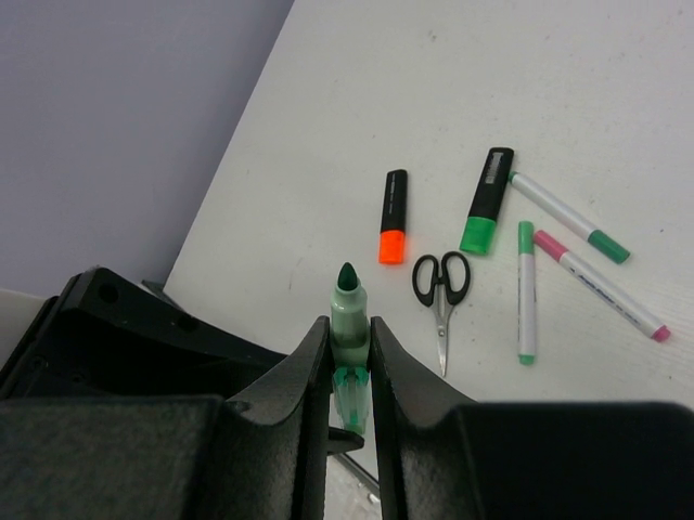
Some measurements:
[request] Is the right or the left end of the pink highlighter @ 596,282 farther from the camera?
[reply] left
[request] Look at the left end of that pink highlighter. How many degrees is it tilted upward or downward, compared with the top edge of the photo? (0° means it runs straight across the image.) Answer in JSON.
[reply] {"direction": "up", "degrees": 38}
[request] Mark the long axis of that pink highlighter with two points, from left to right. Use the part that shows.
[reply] 535,234 and 667,338
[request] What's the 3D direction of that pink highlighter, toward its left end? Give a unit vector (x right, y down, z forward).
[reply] (-0.51, -0.63, 0.59)
